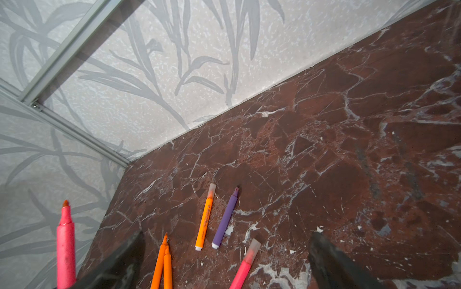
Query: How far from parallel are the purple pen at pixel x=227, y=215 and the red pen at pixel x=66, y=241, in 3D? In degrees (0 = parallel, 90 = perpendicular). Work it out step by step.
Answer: Ends: upper x=238, y=186; lower x=214, y=248
Axis, lower to upper (right, down, forward): (0.40, -0.81, 0.43)
Other ends: upper x=65, y=200; lower x=66, y=288
Other axis, lower to upper: (-0.23, -0.95, 0.21)
Result: 40 degrees
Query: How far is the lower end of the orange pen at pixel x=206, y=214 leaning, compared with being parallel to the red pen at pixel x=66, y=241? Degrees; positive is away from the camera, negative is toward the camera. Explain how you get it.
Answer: Ends: lower x=198, y=250; upper x=213, y=183
Axis, upper to lower (right, down, forward): (-0.15, 0.78, -0.60)
Other ends: lower x=66, y=288; upper x=65, y=200
Other axis, upper to lower: (0.23, 0.95, -0.21)
Result: -21
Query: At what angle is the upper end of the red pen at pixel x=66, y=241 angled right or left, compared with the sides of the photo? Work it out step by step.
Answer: Ends: upper x=65, y=200; lower x=66, y=288
Result: left by 1 degree
